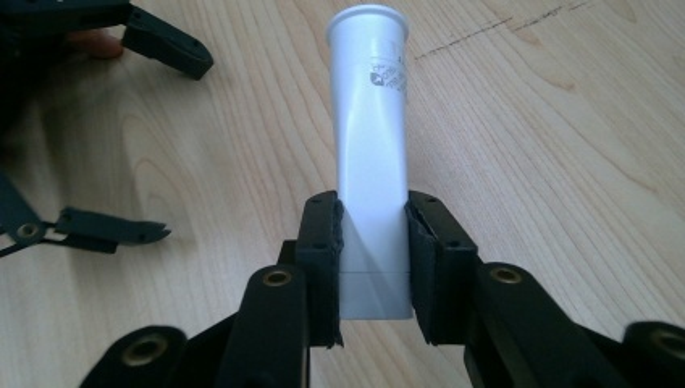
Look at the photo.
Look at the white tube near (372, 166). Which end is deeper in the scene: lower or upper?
upper

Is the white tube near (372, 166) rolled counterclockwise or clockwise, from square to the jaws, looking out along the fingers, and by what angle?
2 degrees CCW

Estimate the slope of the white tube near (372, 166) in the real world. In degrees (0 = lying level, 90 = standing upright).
6 degrees

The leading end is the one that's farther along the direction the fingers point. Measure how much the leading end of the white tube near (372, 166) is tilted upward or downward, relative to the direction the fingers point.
61 degrees up

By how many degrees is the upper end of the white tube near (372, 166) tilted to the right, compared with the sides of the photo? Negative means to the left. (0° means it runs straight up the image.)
-3

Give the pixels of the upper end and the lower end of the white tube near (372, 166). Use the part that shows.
(364, 5) and (379, 318)

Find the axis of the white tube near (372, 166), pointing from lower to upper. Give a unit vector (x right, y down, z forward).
(-0.03, -0.98, 0.19)

